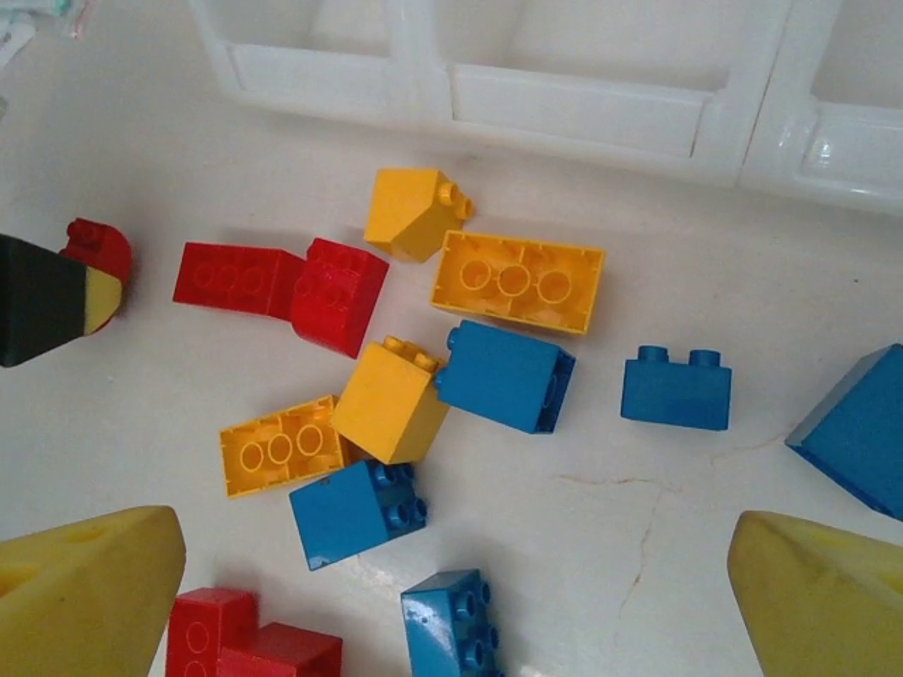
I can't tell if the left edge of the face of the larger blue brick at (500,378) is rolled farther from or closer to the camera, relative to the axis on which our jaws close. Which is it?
Farther from the camera
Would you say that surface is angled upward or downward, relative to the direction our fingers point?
Upward
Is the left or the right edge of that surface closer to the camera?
The right edge
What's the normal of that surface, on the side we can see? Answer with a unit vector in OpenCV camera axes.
x=-0.40, y=-0.16, z=-0.90
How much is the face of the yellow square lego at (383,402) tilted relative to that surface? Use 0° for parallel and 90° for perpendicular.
1°
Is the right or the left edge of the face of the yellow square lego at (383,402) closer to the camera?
The right edge
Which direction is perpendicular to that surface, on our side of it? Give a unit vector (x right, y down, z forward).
x=-0.39, y=-0.17, z=-0.91
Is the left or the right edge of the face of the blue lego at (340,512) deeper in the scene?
The left edge
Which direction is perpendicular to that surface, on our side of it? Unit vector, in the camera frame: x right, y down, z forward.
x=-0.39, y=-0.15, z=-0.91
